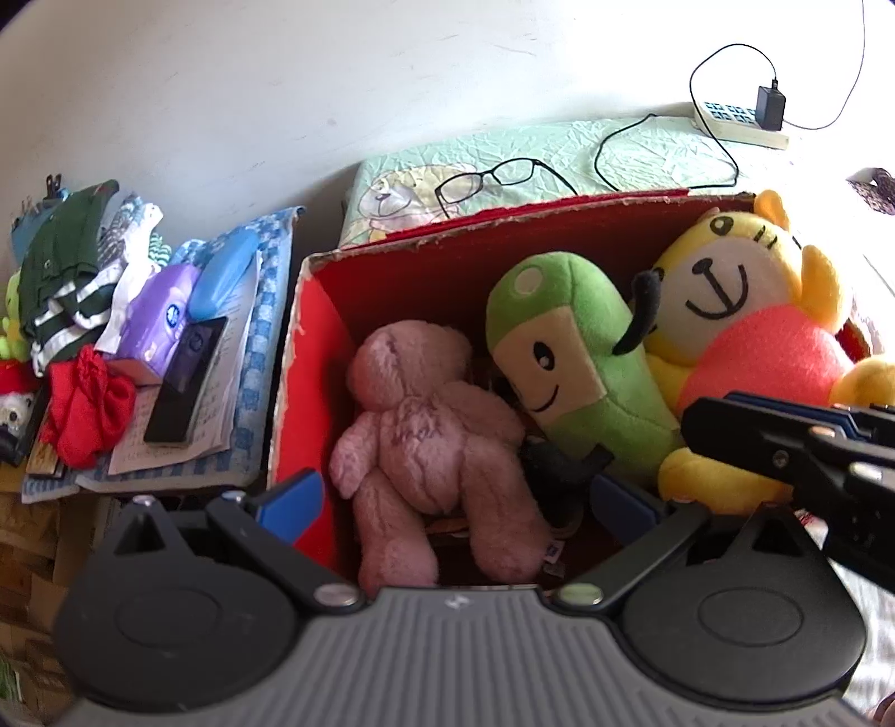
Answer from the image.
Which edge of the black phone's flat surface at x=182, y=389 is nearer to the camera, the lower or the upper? the lower edge
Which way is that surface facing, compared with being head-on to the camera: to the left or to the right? to the left
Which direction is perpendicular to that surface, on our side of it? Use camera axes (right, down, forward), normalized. (-0.14, -0.58, -0.80)
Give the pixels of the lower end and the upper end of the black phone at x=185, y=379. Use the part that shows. x=161, y=449 and x=213, y=311
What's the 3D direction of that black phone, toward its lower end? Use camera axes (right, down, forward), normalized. (-0.02, 0.81, -0.59)
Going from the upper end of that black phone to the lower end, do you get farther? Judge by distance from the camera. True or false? false
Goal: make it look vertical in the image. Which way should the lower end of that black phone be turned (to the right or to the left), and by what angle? turn it to the right by 21 deg
